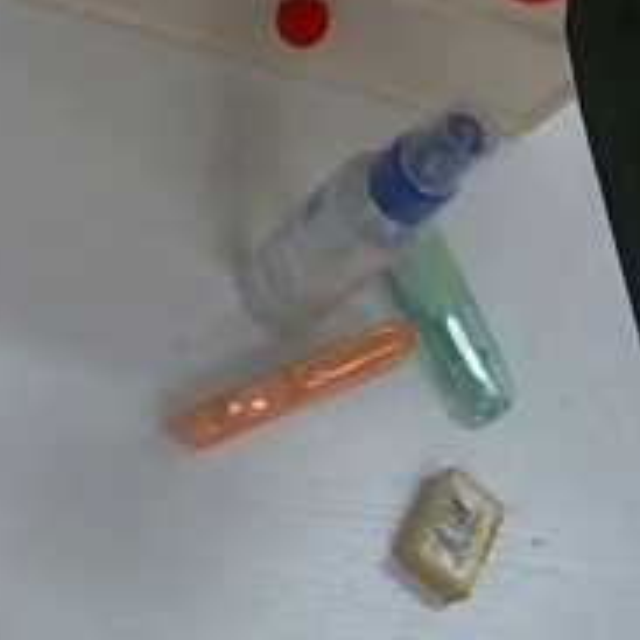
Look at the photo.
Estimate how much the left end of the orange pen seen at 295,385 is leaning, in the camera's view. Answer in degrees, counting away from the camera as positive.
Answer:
-19
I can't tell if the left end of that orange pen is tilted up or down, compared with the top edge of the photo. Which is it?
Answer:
Down
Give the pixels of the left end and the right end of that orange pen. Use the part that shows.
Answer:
174,436 and 415,335
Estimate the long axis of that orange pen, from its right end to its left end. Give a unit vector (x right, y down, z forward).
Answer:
(-0.87, 0.34, -0.35)
